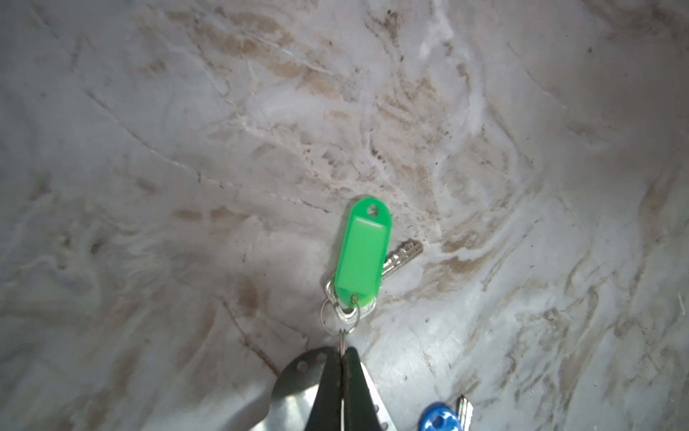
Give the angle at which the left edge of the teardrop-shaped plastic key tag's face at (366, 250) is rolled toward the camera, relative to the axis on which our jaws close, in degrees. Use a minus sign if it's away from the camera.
10
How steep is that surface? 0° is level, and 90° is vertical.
5°
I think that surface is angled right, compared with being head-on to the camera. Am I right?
yes
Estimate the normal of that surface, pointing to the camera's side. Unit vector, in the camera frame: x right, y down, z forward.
(0.20, -0.11, -0.97)
